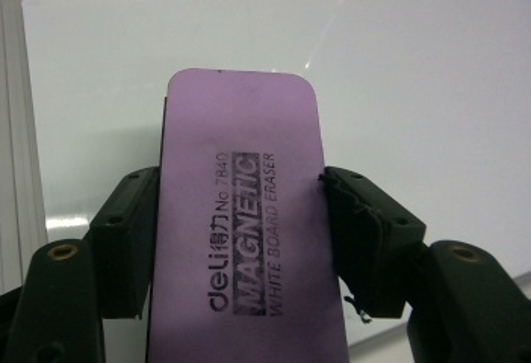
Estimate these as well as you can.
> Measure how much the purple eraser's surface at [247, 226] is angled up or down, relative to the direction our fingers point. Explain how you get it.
Normal (right, down, forward): [0.22, -0.38, -0.90]
Fingers: [-0.16, -0.30, 0.94]
Result: 40 degrees up
